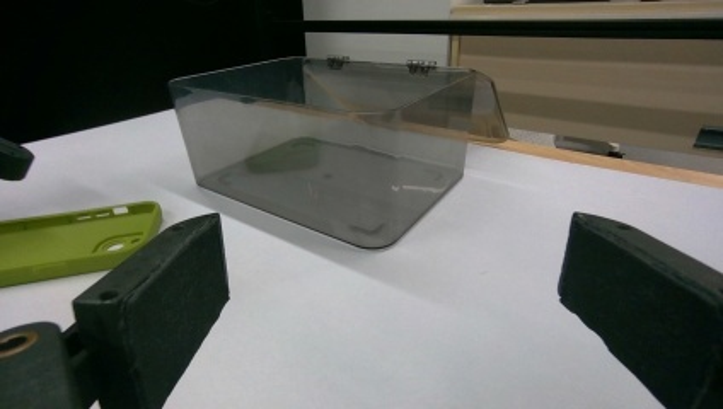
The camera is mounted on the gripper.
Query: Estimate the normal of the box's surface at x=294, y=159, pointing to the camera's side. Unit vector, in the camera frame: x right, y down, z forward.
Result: [-0.56, 0.41, -0.71]
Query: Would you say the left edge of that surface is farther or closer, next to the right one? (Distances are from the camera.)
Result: Farther.
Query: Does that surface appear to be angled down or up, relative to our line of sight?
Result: Down.
